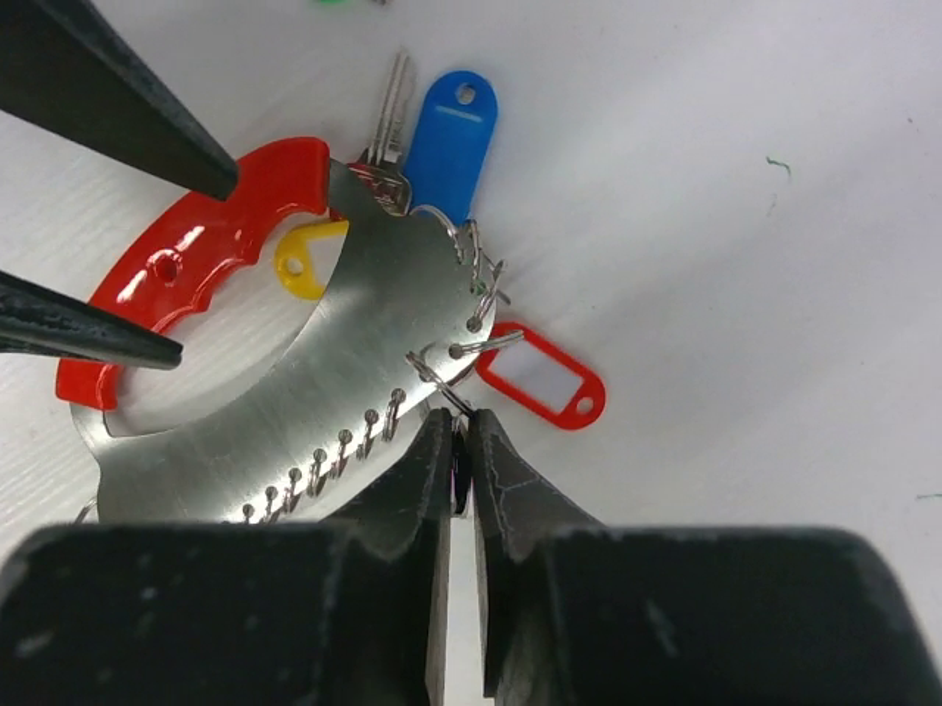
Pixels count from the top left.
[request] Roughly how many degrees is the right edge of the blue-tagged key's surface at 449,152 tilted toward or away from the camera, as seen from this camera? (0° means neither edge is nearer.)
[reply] 5° toward.
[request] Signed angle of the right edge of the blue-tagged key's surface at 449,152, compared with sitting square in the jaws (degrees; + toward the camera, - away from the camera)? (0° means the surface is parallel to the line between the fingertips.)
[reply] 4
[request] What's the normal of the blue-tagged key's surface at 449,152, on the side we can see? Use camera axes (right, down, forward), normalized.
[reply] x=-0.06, y=0.19, z=-0.98
